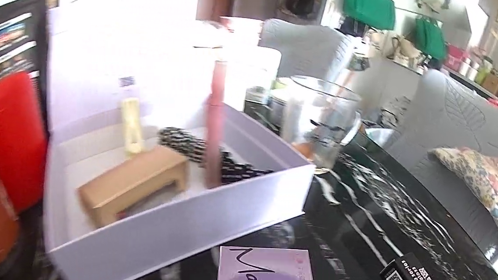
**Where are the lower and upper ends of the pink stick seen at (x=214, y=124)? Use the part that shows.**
(x=211, y=188) and (x=219, y=61)

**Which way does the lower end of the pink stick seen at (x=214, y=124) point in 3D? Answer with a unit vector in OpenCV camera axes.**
(-0.12, 0.89, 0.44)

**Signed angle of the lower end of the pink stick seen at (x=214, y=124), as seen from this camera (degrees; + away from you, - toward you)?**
25

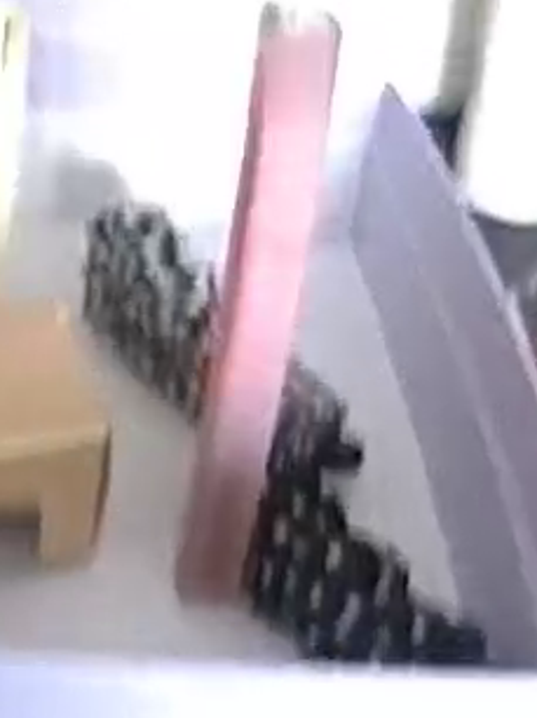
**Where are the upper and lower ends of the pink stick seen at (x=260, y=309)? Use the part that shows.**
(x=304, y=14) and (x=200, y=602)

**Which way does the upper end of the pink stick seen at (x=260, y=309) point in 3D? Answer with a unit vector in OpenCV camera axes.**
(0.17, -0.80, -0.58)

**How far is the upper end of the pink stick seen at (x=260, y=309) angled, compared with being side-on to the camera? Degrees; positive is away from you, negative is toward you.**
-35

